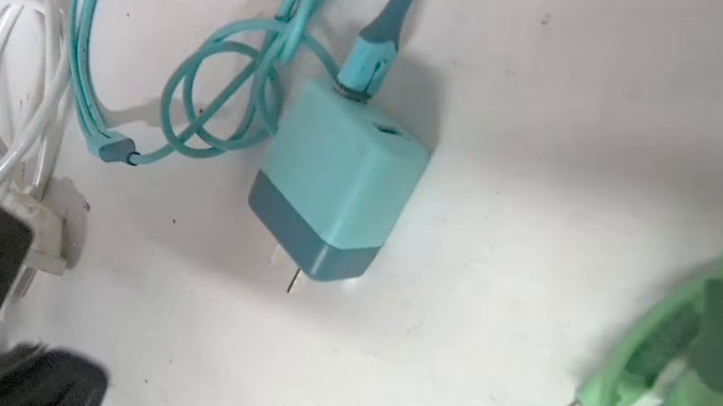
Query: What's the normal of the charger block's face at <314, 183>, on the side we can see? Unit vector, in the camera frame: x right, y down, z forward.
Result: (-0.61, -0.03, -0.79)
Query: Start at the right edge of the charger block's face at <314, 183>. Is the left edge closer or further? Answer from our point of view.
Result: Further
